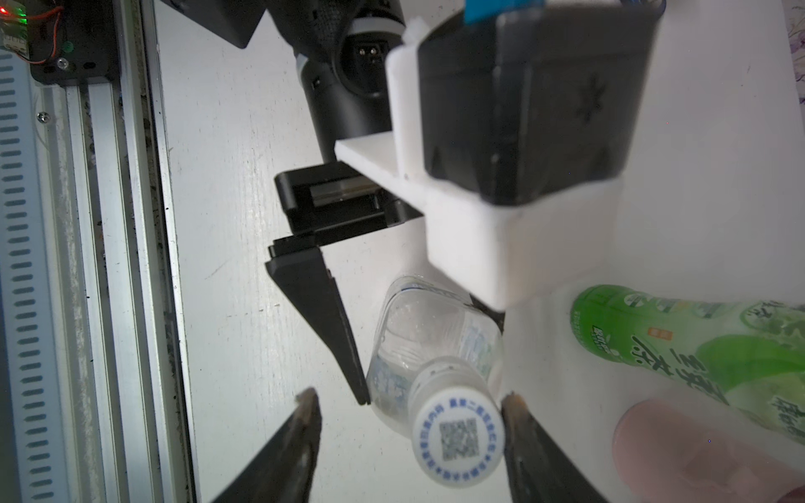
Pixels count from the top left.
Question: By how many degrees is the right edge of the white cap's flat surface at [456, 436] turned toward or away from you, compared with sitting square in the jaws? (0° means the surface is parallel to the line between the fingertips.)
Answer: Away by 1 deg.

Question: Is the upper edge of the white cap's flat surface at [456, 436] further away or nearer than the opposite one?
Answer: Nearer.

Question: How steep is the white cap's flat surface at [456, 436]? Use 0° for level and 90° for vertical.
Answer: 9 deg.

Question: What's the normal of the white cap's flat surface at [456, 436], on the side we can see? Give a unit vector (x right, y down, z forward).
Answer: x=-0.01, y=0.10, z=-1.00

